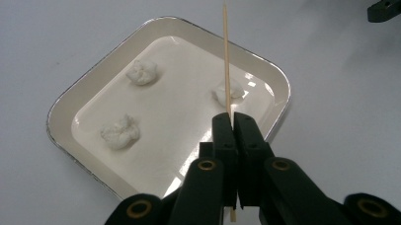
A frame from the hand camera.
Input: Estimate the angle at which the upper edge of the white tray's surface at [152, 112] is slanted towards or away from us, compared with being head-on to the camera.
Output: 28 degrees away.
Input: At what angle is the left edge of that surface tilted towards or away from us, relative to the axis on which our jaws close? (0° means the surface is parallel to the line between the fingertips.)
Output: 0 degrees.
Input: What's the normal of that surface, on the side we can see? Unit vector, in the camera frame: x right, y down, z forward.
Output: (-0.04, -0.45, -0.89)
